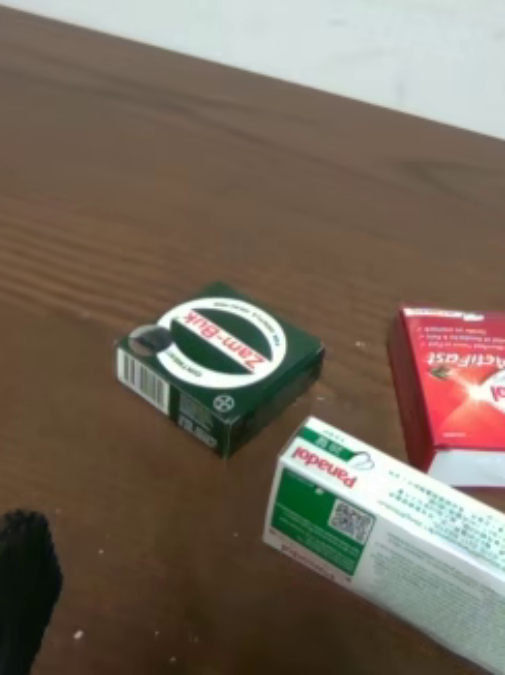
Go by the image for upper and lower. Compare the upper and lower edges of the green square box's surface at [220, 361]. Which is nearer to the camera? lower
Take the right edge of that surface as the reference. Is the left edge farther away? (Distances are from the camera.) no
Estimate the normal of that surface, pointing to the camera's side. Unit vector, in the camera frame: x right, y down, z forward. x=0.14, y=-0.71, z=-0.69
